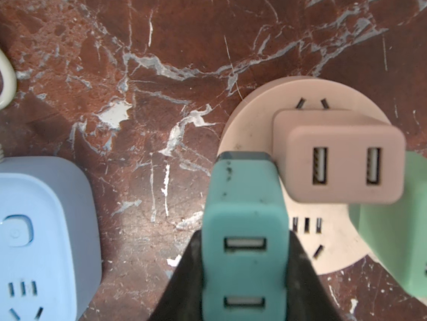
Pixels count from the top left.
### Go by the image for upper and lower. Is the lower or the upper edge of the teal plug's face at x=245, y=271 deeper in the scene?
Lower.

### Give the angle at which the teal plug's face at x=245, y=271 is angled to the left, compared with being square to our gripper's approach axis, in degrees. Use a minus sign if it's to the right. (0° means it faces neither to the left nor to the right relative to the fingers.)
2

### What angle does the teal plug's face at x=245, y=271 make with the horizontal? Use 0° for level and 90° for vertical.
2 degrees.

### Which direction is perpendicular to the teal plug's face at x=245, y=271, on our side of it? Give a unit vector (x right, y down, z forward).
[-0.13, 0.36, -0.92]

